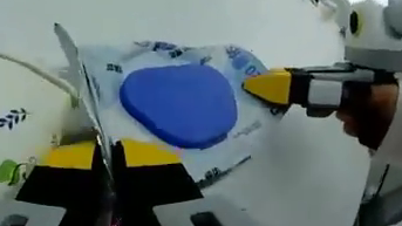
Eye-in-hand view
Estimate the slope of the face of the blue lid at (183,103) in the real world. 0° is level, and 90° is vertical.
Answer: 3°
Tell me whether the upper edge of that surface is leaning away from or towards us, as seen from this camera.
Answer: Away from us
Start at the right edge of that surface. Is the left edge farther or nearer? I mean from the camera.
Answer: Nearer
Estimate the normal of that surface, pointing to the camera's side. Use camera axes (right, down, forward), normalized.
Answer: x=0.60, y=-0.42, z=-0.68
